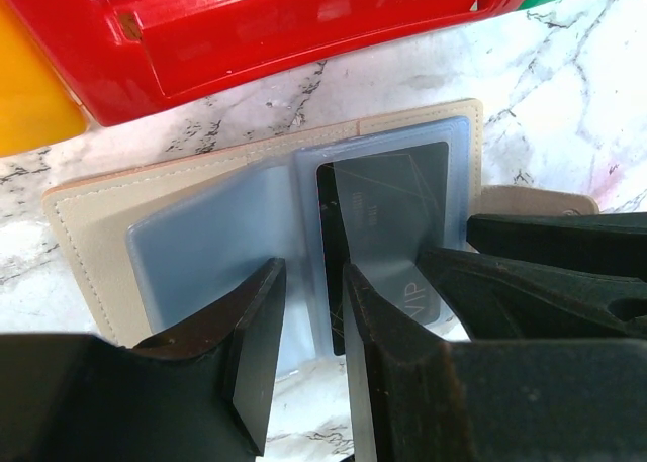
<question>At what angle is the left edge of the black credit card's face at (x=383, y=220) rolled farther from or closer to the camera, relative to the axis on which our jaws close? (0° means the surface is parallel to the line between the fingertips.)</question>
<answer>22° closer to the camera</answer>
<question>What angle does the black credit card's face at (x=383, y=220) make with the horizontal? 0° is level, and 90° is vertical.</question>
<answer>2°</answer>
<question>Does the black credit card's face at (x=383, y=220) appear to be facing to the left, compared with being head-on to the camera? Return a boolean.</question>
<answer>false</answer>
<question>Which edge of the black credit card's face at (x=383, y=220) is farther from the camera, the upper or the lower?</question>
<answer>the lower edge</answer>
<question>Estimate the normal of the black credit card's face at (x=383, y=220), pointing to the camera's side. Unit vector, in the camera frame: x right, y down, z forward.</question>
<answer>x=0.37, y=0.34, z=-0.86</answer>
